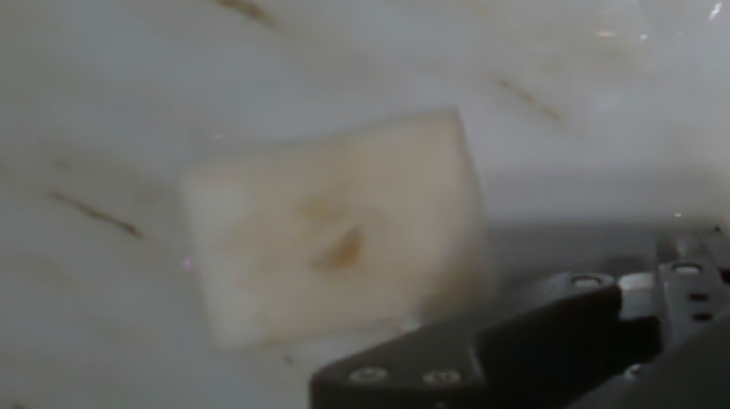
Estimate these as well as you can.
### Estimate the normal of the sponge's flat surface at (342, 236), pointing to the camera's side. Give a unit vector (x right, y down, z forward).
x=-0.18, y=0.15, z=-0.97

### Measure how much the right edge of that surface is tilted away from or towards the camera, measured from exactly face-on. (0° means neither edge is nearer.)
12 deg towards

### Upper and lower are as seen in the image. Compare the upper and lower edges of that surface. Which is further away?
Lower

